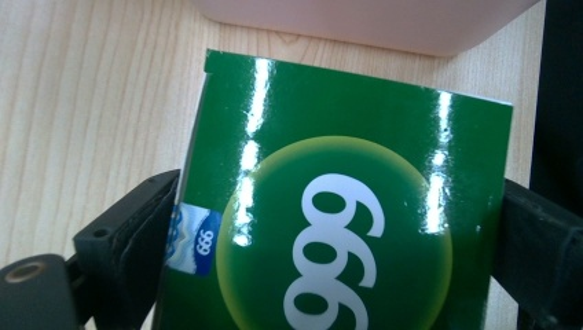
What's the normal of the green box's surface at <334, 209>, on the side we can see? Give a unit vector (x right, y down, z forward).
[0.00, -0.07, -1.00]

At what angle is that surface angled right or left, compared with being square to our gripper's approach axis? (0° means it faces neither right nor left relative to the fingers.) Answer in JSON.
{"direction": "none", "degrees": 0}

